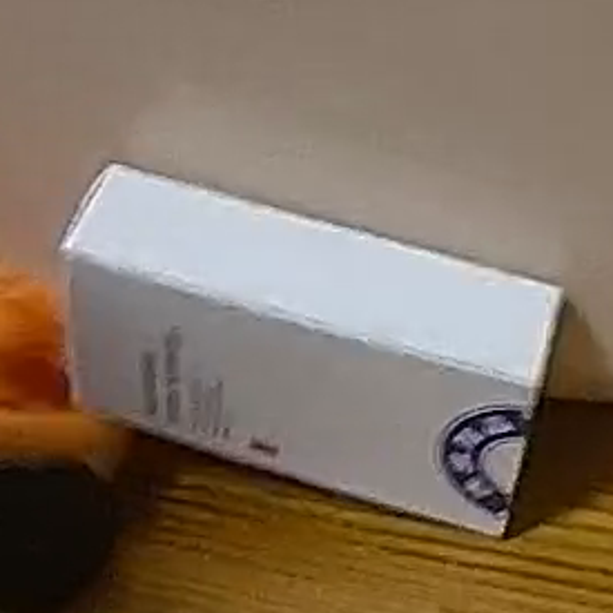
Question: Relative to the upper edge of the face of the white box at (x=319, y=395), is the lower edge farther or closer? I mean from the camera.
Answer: farther

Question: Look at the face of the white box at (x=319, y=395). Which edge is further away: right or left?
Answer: left

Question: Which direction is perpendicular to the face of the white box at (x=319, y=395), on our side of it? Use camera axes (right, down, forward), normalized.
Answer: [-0.29, 0.69, -0.66]

